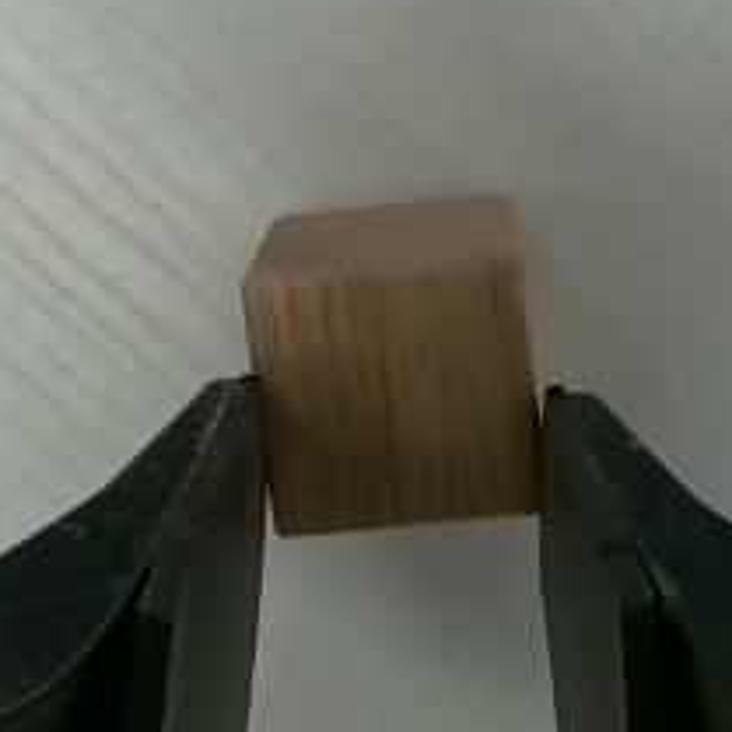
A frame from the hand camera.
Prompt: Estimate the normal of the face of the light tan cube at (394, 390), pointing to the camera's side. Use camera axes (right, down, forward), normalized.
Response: [-0.09, 0.29, -0.95]

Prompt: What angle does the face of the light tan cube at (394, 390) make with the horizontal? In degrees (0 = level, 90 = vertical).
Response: 5°

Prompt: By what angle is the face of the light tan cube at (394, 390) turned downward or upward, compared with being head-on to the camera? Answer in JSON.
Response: {"direction": "down", "degrees": 18}

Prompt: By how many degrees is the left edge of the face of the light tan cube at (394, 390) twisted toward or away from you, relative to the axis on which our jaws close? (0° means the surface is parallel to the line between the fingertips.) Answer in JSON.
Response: {"direction": "away", "degrees": 3}

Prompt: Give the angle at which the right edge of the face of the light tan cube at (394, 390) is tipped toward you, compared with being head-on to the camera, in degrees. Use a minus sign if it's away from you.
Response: 4

